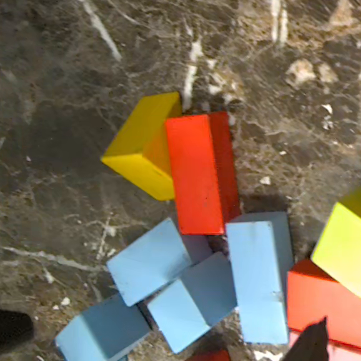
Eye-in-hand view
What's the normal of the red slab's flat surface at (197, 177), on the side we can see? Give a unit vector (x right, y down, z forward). (-0.70, 0.23, -0.68)
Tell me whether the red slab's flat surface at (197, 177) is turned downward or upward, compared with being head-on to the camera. down
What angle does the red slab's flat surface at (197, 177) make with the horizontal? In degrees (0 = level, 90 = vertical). 1 degree
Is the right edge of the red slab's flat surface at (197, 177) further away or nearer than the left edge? nearer
